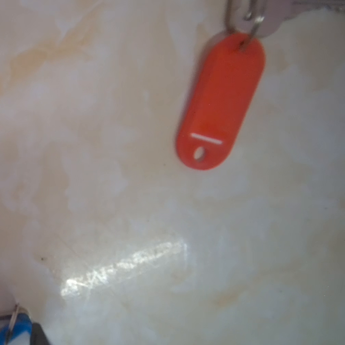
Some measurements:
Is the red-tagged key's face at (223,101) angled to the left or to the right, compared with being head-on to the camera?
To the right.

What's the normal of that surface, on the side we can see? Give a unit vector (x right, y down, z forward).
x=0.57, y=0.08, z=-0.82

